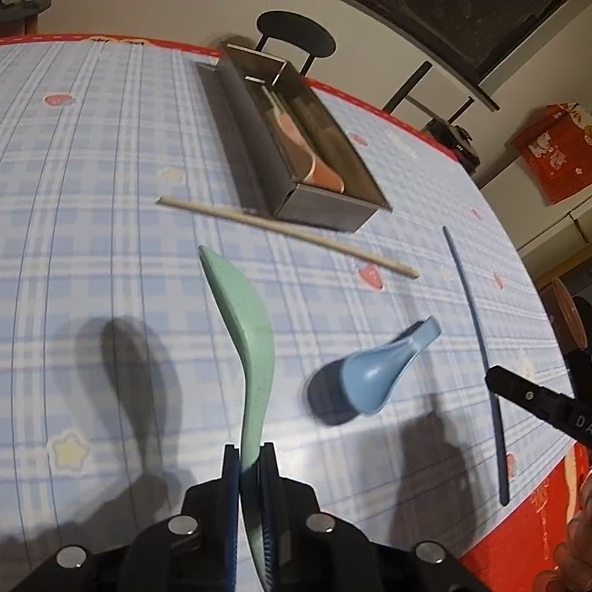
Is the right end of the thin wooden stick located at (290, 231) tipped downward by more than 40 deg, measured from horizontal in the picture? No
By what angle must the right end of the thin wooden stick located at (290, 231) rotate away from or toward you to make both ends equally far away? Turn it toward me by 27 deg
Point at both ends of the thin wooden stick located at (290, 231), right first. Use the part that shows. (418, 277) and (157, 199)
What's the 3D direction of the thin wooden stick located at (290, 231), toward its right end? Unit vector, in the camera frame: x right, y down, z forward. (0.87, 0.20, 0.45)
